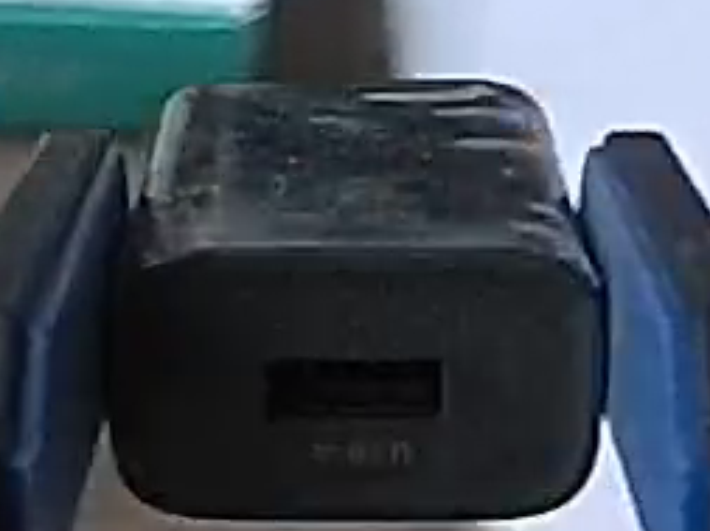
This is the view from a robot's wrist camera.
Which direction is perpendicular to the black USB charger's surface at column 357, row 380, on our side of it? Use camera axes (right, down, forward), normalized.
[0.00, 0.45, -0.89]
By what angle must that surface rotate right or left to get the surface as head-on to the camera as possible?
0°.
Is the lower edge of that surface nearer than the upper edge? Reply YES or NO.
NO
